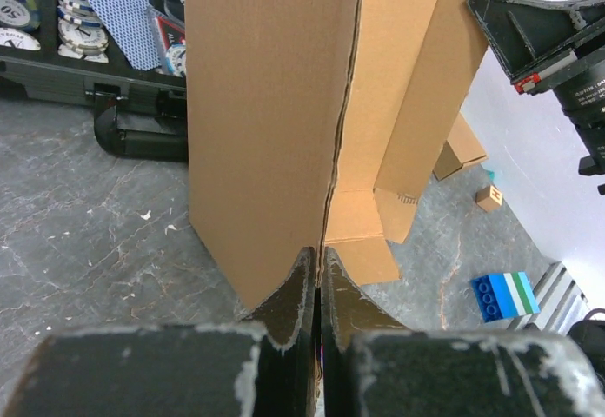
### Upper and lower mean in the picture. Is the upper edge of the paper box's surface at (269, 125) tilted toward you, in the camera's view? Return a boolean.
true

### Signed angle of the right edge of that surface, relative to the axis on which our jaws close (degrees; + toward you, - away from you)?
53

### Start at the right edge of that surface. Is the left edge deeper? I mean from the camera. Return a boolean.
true

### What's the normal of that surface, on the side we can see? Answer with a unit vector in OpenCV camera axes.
x=-0.82, y=0.29, z=-0.49

